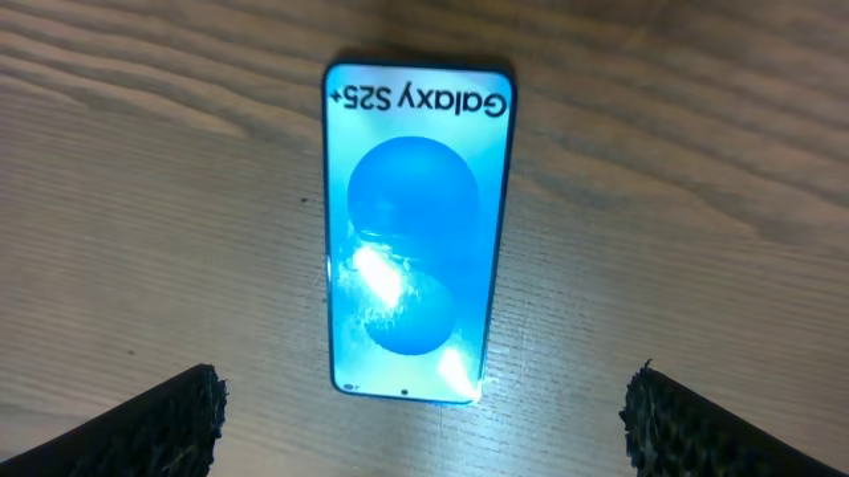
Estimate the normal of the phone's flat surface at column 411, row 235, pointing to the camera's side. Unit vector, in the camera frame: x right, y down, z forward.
(-0.08, 0.35, -0.93)
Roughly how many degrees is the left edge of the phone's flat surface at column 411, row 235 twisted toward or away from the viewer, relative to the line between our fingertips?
Away from the viewer by 4°.
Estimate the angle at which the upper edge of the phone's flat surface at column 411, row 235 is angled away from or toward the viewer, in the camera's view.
Toward the viewer by 20°.
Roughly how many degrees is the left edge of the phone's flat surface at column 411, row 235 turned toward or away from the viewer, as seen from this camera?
Away from the viewer by 7°.
